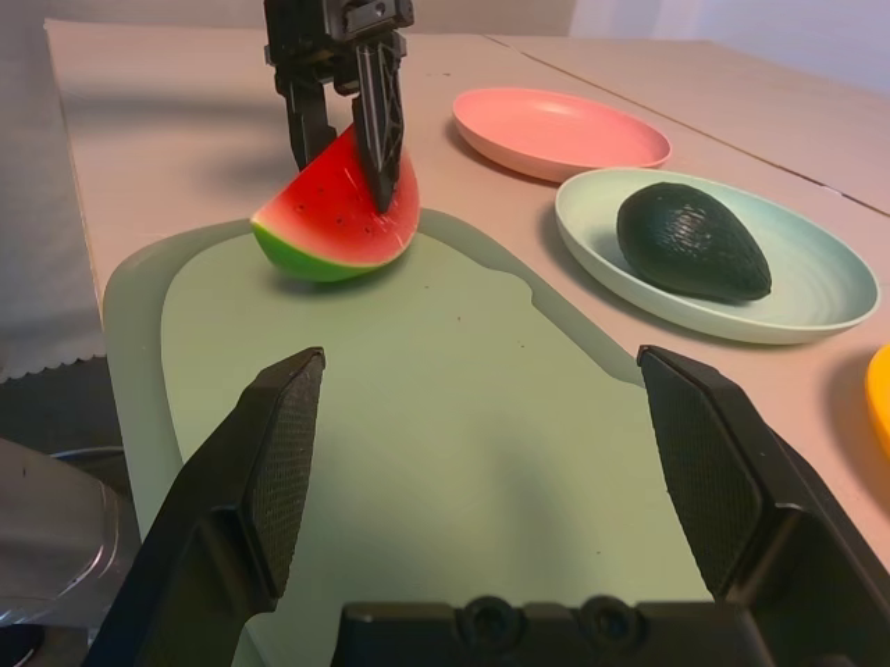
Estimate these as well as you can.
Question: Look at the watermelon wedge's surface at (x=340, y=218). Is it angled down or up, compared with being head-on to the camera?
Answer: up

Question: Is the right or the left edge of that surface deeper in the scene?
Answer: right

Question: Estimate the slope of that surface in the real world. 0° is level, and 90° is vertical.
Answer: 52 degrees

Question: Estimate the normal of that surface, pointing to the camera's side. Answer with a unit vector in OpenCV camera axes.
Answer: x=0.76, y=-0.14, z=-0.63

